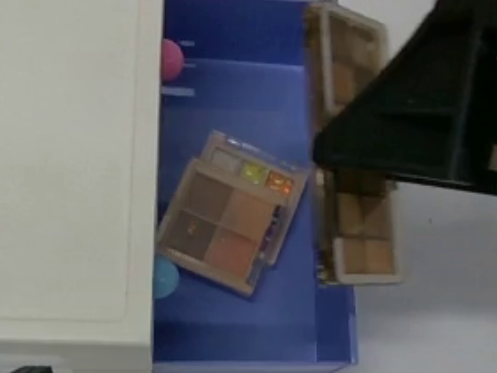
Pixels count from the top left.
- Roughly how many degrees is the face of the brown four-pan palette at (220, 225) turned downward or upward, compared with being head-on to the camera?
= up by 18 deg
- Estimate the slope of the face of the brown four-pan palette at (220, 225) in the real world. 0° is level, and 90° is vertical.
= 3 deg
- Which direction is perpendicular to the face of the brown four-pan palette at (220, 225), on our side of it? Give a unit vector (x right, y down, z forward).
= x=0.17, y=-0.36, z=-0.92
